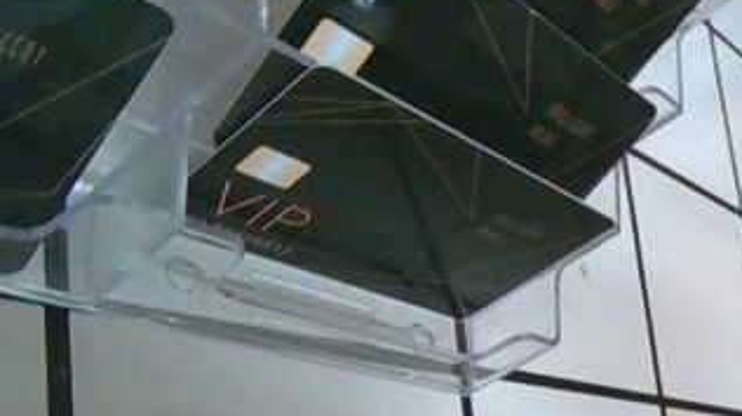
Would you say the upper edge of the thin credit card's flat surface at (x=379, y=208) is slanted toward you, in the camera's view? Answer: yes
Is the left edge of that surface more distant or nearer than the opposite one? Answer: nearer
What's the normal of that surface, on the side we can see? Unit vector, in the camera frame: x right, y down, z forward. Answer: x=0.12, y=0.81, z=-0.57
